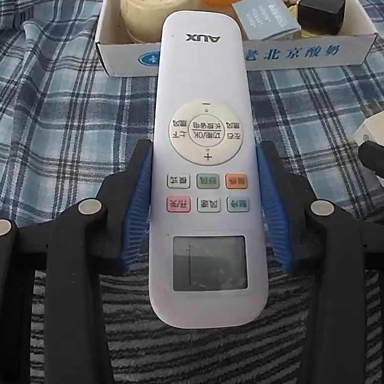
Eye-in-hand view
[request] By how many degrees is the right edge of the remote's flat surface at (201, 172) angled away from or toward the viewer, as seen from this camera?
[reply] 2 degrees away
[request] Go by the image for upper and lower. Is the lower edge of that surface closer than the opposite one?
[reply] yep
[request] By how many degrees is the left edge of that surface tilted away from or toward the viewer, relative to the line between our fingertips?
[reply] 2 degrees toward
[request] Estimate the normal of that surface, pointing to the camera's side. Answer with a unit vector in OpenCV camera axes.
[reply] (0.01, -0.22, -0.97)
